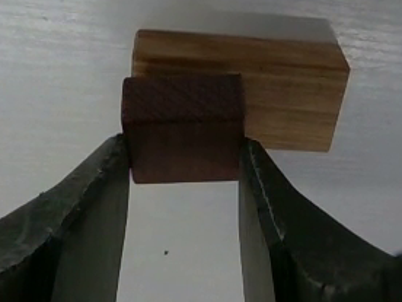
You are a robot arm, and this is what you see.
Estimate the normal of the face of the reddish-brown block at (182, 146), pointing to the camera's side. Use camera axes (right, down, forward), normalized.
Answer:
(0.03, 0.75, -0.65)
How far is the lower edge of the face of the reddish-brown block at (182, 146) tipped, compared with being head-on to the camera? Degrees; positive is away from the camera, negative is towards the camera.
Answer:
49
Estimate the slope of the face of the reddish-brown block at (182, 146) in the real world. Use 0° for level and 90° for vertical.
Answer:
9 degrees
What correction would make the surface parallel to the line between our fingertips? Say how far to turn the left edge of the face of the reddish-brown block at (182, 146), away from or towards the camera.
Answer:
turn it away from the camera by 3 degrees
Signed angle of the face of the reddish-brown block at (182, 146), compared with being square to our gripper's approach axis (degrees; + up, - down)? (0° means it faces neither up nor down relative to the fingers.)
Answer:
8
